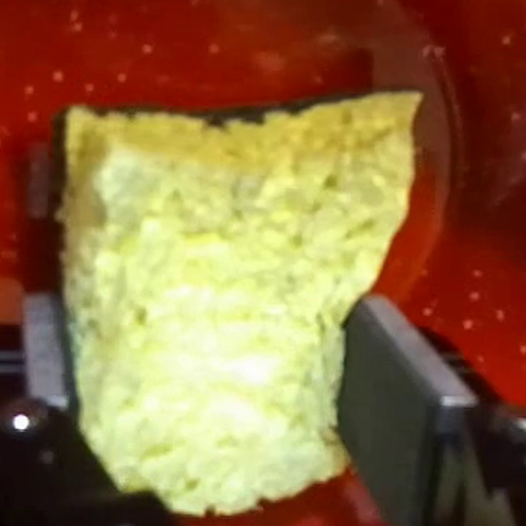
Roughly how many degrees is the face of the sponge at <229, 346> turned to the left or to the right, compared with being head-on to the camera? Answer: 20 degrees to the right
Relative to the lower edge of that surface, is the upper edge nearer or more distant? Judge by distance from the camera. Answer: Nearer
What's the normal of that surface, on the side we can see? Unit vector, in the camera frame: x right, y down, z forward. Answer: (0.33, 0.38, -0.86)
